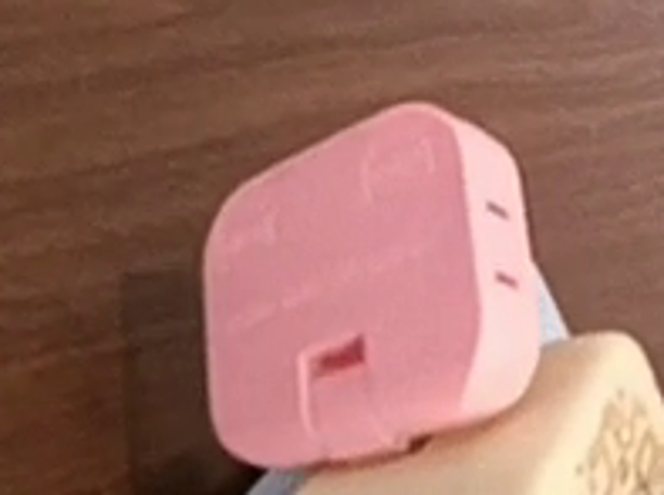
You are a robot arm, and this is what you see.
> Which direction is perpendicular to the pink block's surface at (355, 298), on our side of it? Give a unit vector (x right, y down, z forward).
(-0.64, -0.25, -0.73)
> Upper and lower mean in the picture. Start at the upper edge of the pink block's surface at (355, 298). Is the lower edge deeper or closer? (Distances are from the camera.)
Closer
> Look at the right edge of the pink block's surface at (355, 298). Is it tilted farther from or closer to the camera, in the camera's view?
Closer
